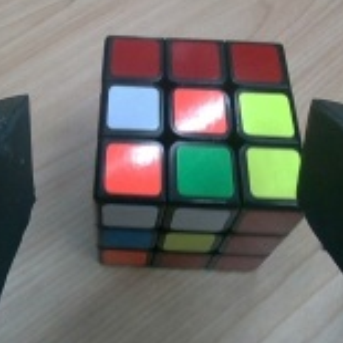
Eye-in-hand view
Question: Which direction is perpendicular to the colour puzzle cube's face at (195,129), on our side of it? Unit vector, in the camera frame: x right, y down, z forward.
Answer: [0.10, -0.43, -0.90]

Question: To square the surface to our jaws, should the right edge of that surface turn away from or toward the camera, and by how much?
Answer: Turn it toward the camera by 1 deg

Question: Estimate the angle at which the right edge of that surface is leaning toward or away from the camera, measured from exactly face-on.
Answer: Away by 9 deg

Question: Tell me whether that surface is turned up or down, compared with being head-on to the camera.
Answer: Up

